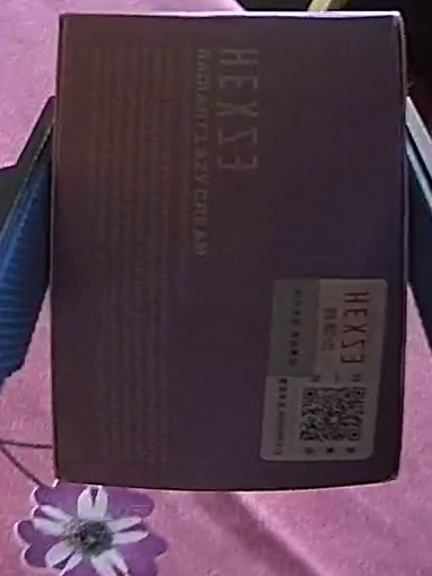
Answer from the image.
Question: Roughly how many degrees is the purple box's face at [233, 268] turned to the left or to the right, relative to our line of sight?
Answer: 2° left

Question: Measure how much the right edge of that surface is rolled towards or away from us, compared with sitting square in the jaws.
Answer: 3° towards

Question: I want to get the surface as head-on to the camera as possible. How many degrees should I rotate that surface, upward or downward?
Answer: Turn it 5° up

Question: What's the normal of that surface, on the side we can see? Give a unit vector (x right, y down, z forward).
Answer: x=-0.06, y=0.12, z=-0.99

